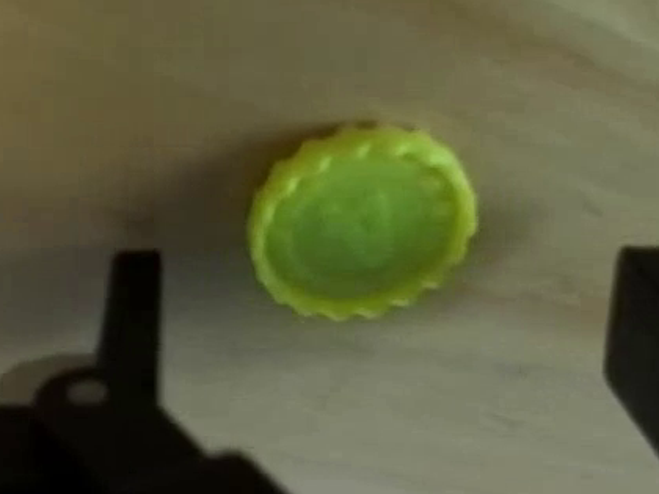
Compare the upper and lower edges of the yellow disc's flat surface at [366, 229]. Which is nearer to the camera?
The upper edge
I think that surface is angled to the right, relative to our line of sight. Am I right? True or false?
True
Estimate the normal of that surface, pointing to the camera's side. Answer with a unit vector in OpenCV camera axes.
x=0.22, y=0.64, z=-0.73
